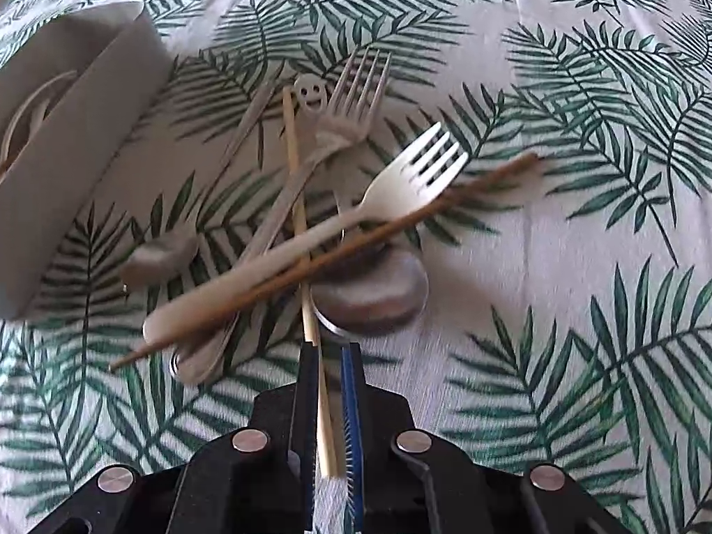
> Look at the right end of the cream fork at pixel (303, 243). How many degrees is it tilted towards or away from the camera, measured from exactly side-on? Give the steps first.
Ends: right (466, 153); left (142, 336)
Axis, left to right (right, down, forward): x=0.84, y=-0.50, z=0.21
Result: away by 9 degrees
